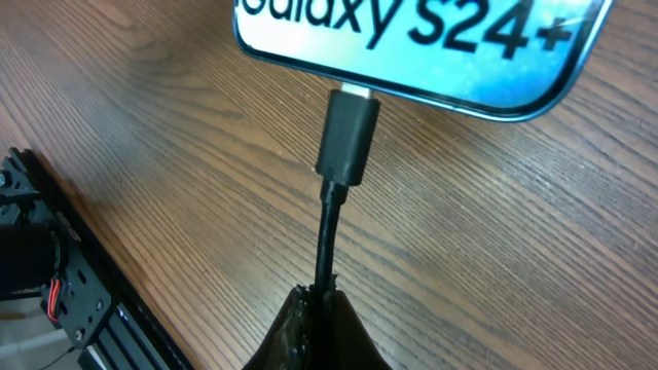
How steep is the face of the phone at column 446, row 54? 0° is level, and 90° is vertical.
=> 19 degrees.
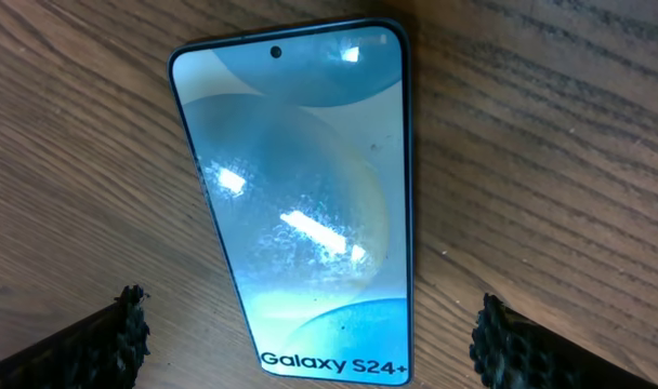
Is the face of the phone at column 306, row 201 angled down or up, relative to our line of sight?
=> Down.
